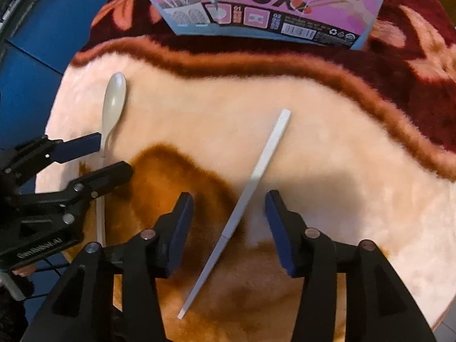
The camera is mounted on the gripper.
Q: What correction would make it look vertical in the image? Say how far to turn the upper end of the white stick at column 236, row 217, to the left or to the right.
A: turn it to the left by 28°
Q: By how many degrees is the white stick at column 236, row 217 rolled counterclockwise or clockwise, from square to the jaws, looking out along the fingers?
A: clockwise by 26°
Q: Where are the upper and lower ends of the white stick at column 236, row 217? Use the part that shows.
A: column 286, row 109 and column 177, row 318
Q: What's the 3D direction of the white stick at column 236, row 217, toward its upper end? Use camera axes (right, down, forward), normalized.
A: (0.43, -0.90, -0.06)
